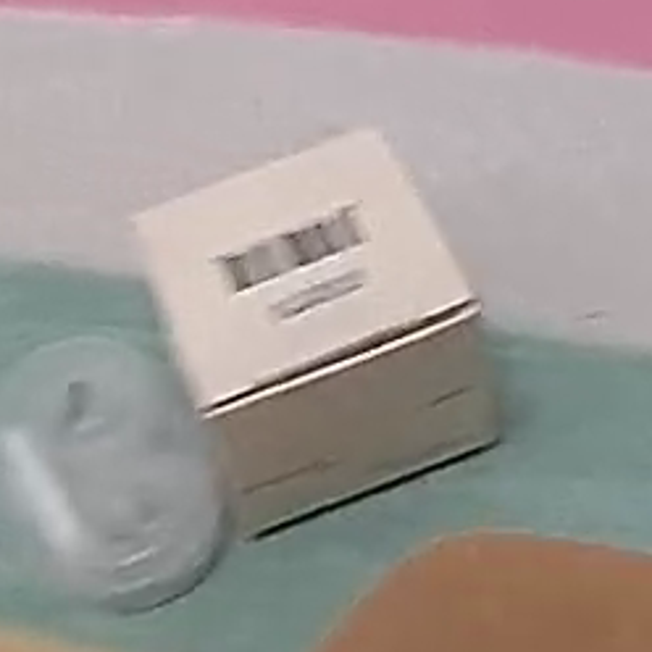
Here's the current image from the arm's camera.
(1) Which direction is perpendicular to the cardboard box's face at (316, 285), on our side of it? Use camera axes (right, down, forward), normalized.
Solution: [-0.18, -0.58, -0.79]
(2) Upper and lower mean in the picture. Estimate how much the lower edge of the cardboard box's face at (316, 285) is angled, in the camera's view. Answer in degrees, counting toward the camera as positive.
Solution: 38
